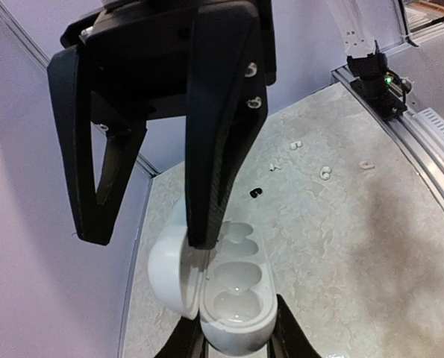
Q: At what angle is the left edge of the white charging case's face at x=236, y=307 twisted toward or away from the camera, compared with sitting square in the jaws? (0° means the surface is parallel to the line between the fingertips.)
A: 4 degrees away.
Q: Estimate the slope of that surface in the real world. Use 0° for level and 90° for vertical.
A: 33 degrees.
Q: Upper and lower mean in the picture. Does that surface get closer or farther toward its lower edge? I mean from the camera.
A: Closer.
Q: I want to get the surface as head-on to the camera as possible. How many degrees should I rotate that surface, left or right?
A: Turn it 4 degrees right.
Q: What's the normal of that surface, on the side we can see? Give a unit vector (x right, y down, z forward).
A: x=-0.09, y=-0.90, z=-0.43
